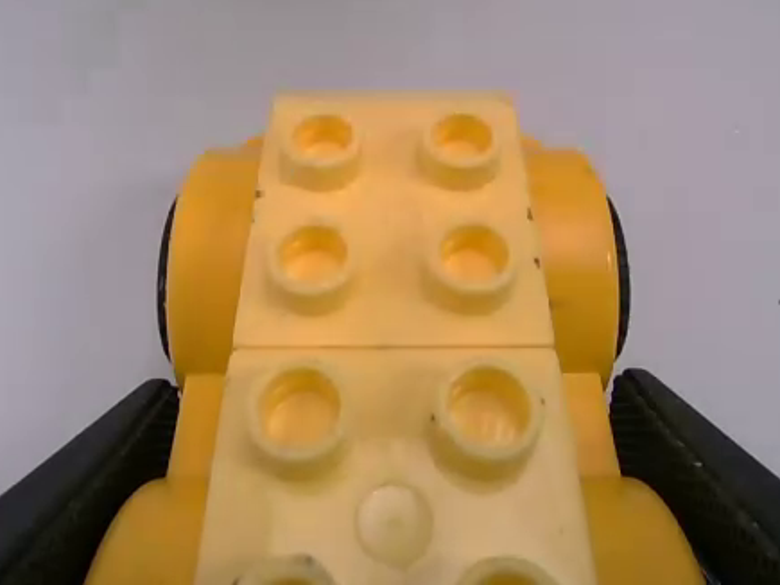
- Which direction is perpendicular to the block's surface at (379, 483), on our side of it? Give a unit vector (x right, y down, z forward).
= [0.02, -0.50, -0.87]
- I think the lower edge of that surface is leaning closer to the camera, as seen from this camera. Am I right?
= yes
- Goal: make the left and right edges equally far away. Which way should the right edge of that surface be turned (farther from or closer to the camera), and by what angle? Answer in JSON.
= {"turn": "none", "degrees": 0}
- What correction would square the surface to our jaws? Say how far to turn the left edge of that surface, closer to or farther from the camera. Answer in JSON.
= {"turn": "farther", "degrees": 2}
